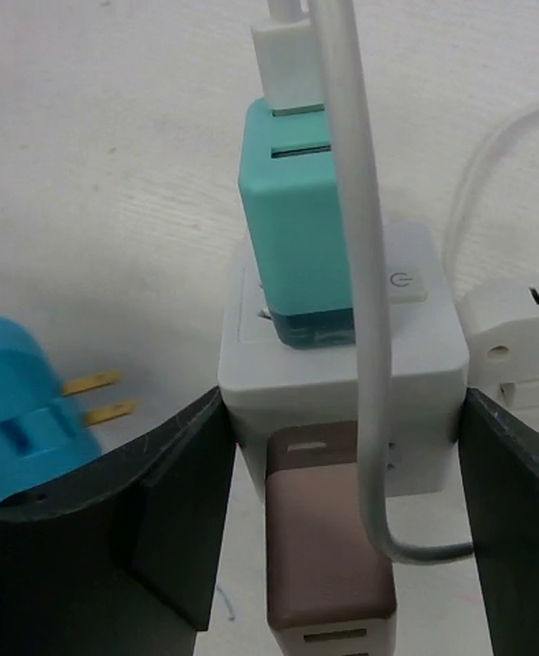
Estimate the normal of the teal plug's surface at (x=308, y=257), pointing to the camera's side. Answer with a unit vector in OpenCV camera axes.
(-0.04, 0.67, -0.74)

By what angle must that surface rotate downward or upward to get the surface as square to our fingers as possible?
Turn it down by 7°.

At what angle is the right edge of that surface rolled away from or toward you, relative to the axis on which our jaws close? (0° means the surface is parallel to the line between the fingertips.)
Away by 4°.

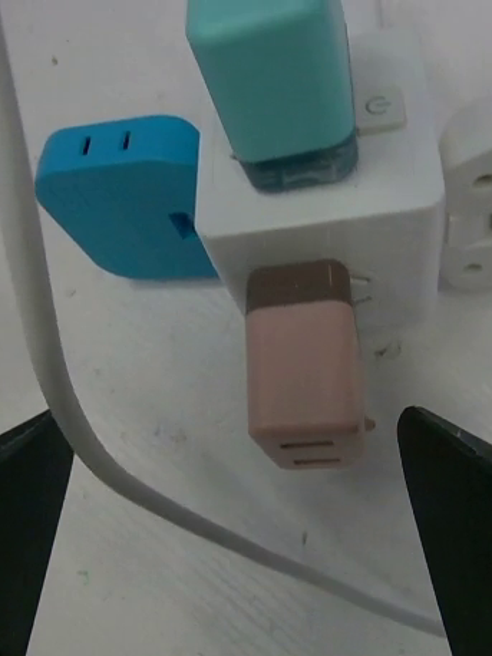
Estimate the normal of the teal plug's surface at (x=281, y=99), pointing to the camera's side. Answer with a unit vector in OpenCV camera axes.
(-0.01, 0.88, -0.48)

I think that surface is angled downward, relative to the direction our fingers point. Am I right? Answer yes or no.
Yes.

